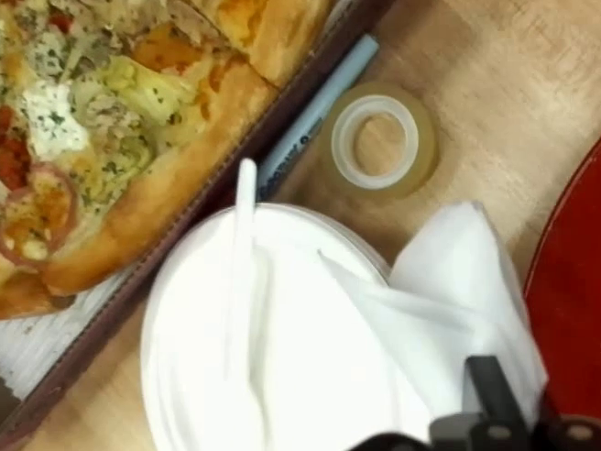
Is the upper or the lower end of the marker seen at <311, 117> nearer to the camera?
Upper.
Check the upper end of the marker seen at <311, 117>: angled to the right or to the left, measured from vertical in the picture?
Right.
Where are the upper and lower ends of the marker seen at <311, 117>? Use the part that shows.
<372, 37> and <253, 194>
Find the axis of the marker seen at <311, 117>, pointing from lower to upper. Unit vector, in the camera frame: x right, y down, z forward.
[0.60, -0.75, -0.29]
